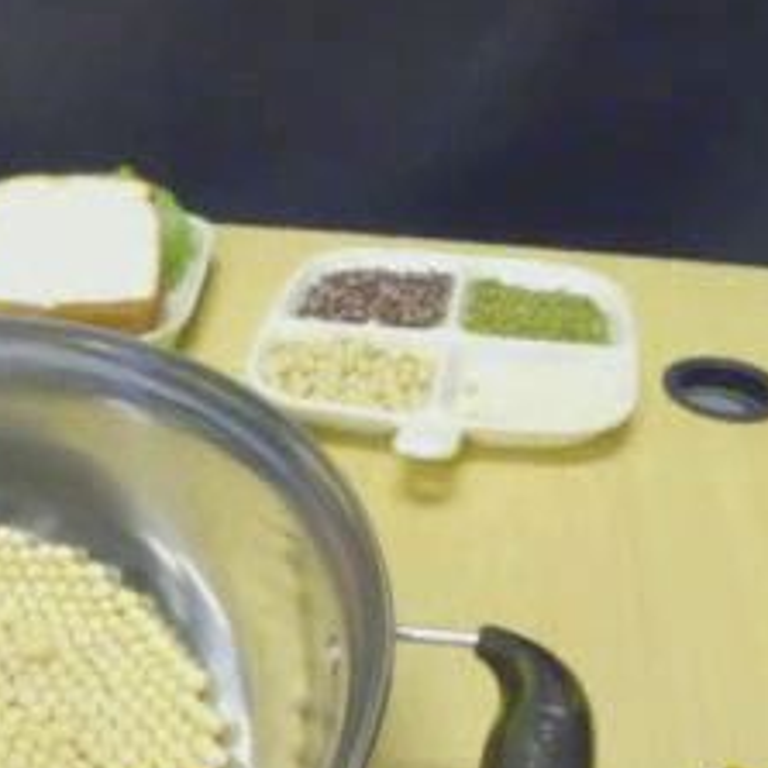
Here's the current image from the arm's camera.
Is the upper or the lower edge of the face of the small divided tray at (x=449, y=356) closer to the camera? lower
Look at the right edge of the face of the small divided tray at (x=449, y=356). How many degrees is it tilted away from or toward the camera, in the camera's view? 4 deg away
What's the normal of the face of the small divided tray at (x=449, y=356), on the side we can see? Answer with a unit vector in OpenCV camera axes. x=0.00, y=-0.84, z=-0.55
